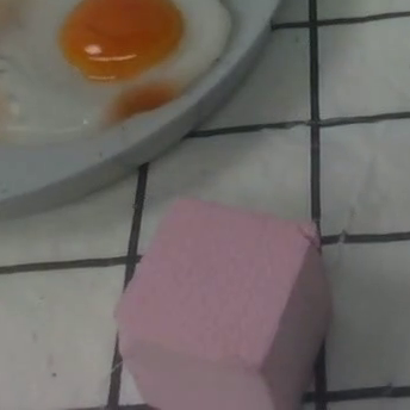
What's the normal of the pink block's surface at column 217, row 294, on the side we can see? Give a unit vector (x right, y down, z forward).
[-0.22, -0.55, -0.80]
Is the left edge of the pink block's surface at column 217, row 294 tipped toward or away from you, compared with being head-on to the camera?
away
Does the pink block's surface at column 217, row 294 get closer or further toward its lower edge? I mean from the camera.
closer
